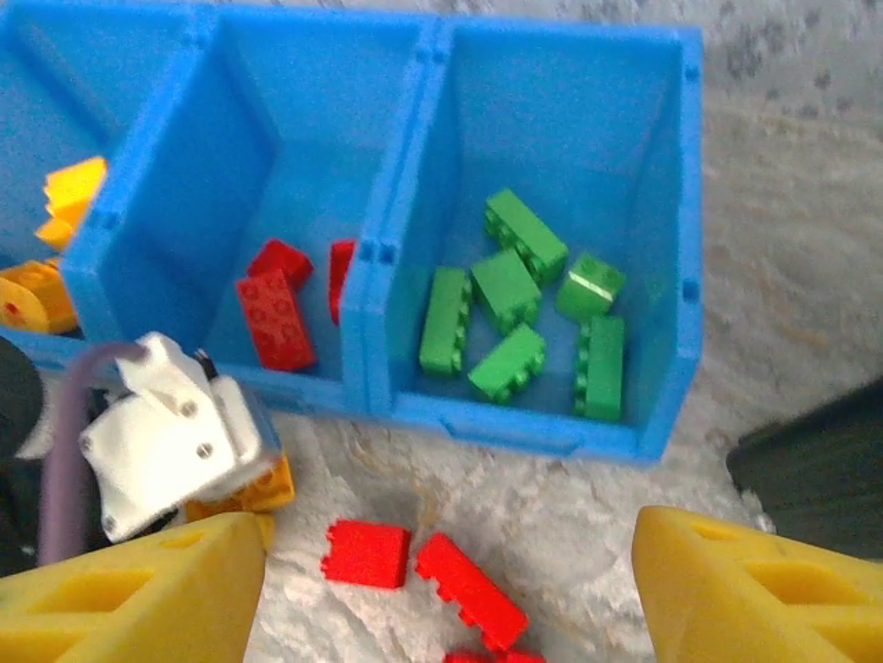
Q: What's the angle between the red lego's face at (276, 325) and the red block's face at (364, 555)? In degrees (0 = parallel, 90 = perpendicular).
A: 16°
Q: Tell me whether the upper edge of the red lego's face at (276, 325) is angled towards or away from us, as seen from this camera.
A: away
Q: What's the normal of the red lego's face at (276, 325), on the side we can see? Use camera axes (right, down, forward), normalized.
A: [-0.01, -0.14, -0.99]
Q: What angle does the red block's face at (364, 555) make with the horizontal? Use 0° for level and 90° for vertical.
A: 1°
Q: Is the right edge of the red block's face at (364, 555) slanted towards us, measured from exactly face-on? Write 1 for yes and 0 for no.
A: 1
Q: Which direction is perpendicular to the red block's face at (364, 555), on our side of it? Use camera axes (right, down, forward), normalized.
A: [-0.09, -0.39, -0.92]
